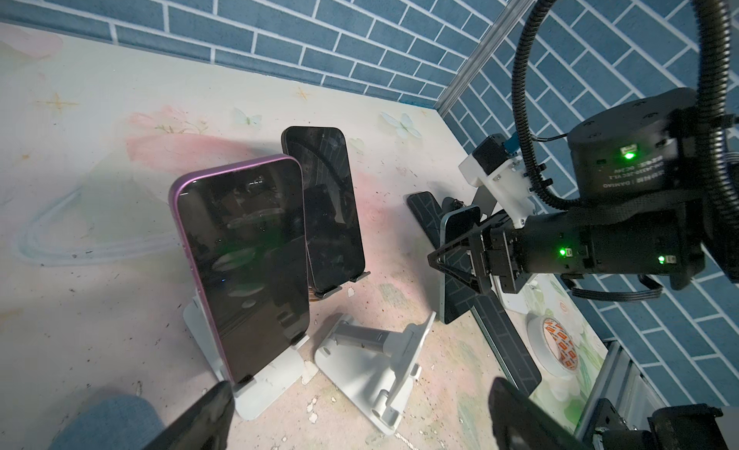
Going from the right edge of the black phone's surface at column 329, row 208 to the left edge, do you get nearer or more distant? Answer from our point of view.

nearer

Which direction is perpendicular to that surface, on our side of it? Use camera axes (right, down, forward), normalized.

(0.70, -0.03, -0.71)

